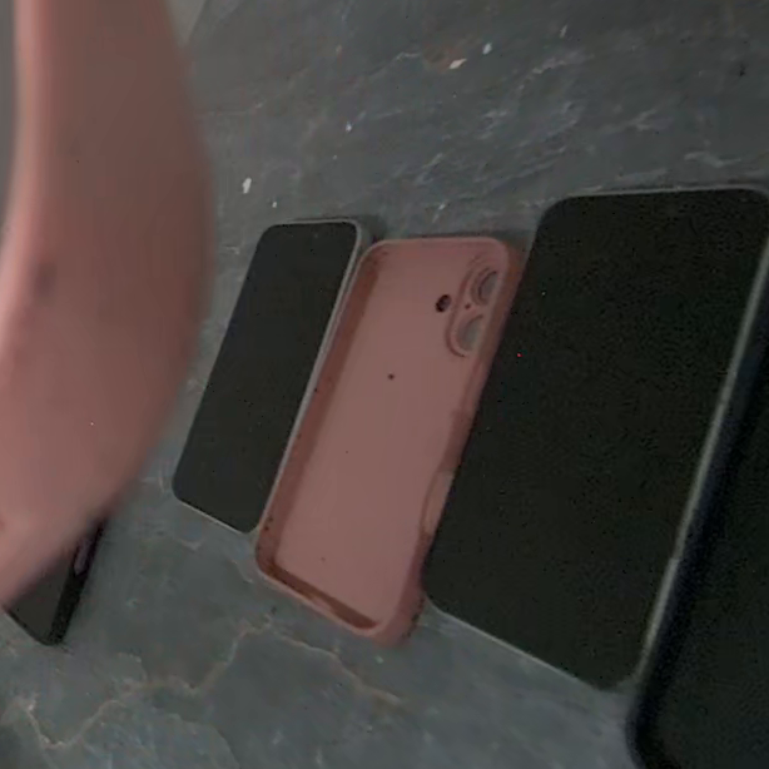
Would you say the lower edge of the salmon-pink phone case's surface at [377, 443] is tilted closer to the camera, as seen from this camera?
yep
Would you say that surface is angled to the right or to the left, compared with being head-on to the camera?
left
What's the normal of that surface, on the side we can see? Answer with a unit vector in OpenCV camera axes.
[-0.67, -0.37, -0.64]
